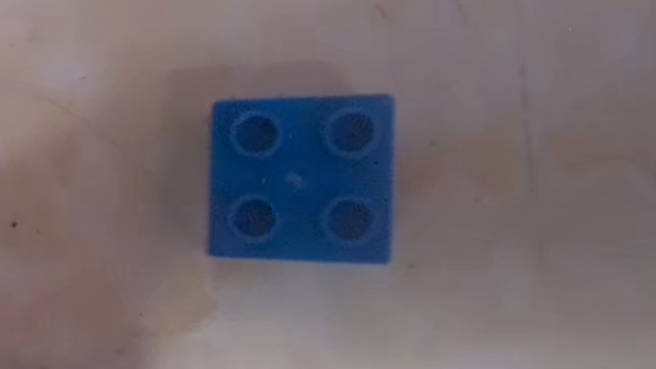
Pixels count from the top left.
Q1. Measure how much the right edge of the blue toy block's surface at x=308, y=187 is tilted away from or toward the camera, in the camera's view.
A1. away by 6 degrees

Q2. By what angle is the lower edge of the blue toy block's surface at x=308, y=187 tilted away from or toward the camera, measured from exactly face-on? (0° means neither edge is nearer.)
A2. toward by 3 degrees

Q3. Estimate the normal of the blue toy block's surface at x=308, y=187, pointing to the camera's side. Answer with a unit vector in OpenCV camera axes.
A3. (0.13, -0.05, -0.99)

